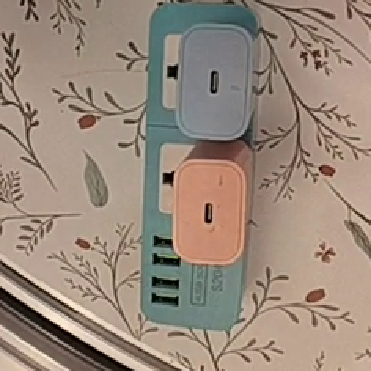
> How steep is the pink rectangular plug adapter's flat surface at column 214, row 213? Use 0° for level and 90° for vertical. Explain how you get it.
Normal (right, down, forward): x=-0.16, y=0.26, z=-0.95
Up: x=-0.17, y=0.26, z=-0.95
Result: 1 deg.
